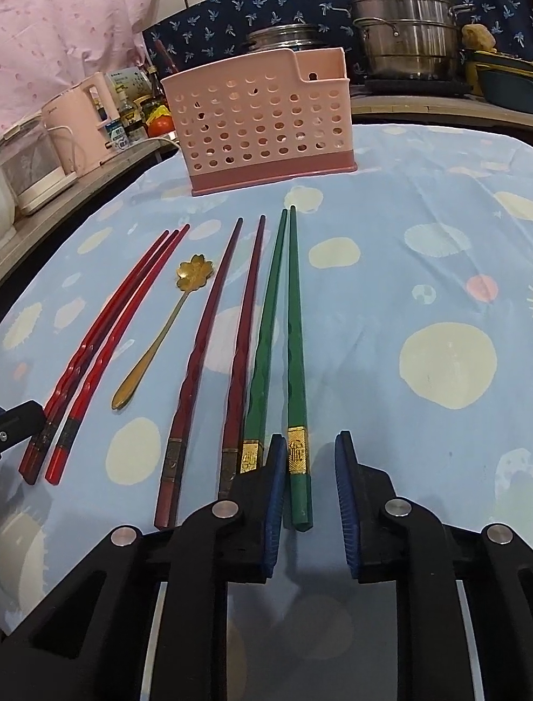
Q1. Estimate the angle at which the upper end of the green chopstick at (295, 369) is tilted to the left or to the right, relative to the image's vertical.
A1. 2 degrees to the left

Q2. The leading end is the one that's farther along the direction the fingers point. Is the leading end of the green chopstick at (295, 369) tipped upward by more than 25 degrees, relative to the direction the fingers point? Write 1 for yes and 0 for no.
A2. 1

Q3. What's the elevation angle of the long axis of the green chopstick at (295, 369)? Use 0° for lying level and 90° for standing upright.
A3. 1 degree

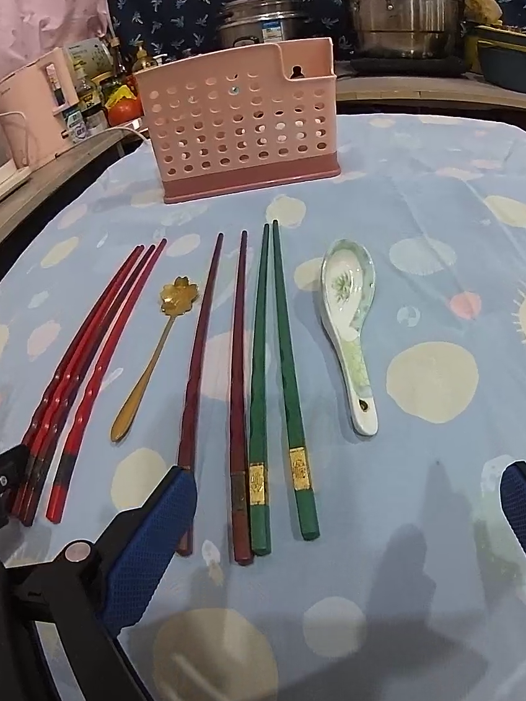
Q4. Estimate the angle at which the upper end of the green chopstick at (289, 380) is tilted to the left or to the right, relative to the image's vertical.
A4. 6 degrees to the left

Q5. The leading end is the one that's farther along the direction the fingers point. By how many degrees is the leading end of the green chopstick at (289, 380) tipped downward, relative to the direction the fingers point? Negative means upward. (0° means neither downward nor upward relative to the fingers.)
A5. -34

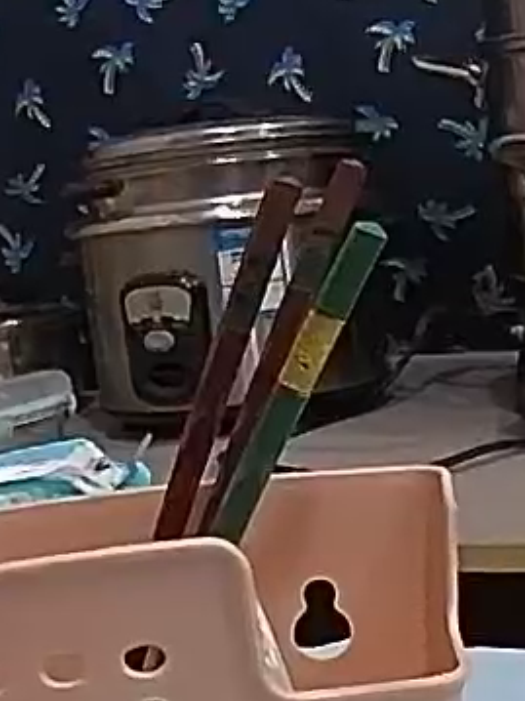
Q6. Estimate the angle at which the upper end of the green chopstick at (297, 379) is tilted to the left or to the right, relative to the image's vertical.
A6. 27 degrees to the right

